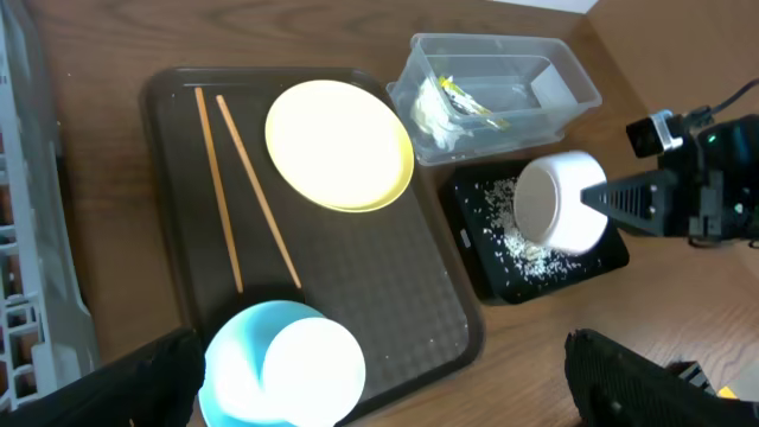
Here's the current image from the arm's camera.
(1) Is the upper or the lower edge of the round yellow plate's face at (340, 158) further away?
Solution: the upper edge
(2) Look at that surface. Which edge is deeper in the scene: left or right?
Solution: the right edge
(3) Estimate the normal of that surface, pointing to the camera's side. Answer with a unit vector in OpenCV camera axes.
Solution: x=0.39, y=-0.38, z=-0.84
